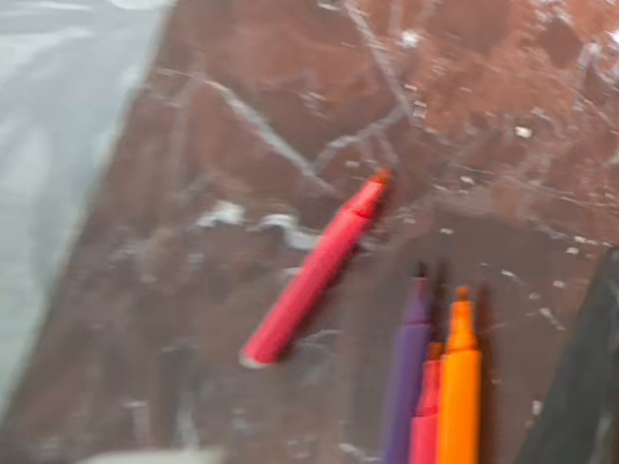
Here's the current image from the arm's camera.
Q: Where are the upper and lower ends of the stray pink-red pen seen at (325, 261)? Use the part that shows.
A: (387, 171) and (252, 368)
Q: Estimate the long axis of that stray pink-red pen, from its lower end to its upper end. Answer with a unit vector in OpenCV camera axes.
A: (0.47, -0.72, -0.51)
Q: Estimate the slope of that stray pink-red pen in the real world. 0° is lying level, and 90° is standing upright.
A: 1°.
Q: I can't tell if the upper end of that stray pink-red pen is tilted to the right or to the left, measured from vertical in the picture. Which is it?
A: Right.
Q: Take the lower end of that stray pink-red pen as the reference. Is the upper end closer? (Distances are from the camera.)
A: Yes.
